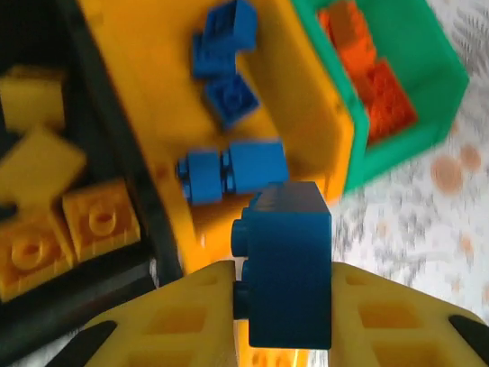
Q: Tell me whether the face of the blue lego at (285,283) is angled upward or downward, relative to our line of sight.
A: Down.
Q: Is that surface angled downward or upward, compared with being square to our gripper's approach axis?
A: Up.
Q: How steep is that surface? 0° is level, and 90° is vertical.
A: 28 deg.
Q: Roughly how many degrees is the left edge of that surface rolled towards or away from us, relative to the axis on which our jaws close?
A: 2 deg away.
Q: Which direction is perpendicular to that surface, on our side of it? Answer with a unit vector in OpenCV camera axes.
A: (-0.14, 0.10, -0.99)
